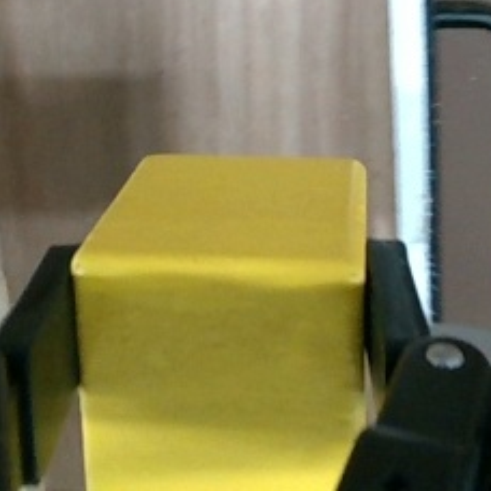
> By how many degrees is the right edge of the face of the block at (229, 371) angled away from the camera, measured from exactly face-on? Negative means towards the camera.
-9
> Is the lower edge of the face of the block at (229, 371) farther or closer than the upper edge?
farther
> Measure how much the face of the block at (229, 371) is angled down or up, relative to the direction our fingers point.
4 deg down
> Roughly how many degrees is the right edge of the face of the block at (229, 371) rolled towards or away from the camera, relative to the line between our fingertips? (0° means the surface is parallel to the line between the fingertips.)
5 deg towards
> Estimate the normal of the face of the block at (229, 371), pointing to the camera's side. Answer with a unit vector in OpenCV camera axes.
[-0.12, 0.48, -0.87]
